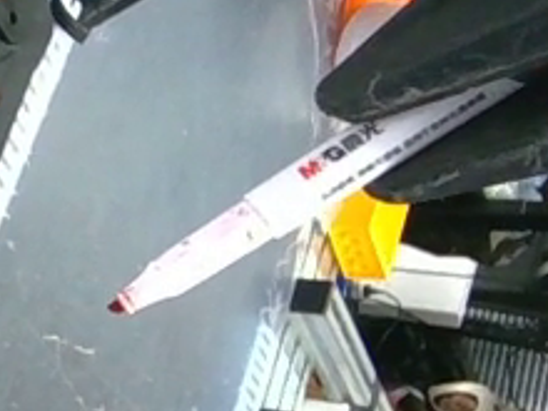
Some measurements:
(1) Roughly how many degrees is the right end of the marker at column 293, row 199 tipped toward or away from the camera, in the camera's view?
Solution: 4° away
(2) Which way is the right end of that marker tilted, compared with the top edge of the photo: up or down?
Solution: Up
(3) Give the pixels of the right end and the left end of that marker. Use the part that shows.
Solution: column 506, row 70 and column 111, row 310
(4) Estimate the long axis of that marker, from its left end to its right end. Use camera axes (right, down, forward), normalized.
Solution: (0.83, -0.56, 0.05)
